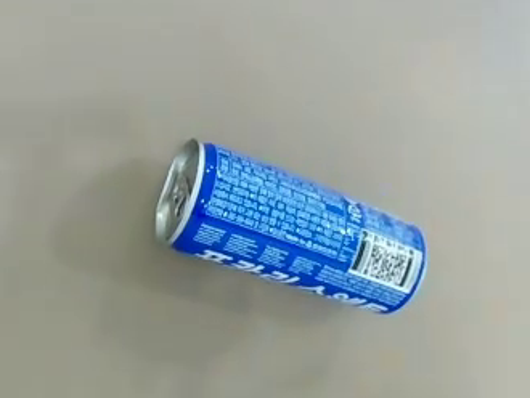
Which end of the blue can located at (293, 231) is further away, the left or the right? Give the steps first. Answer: Ends: left (163, 186); right (421, 281)
Axis, right to left (right, down, forward): [-0.87, -0.32, -0.38]
Result: Right
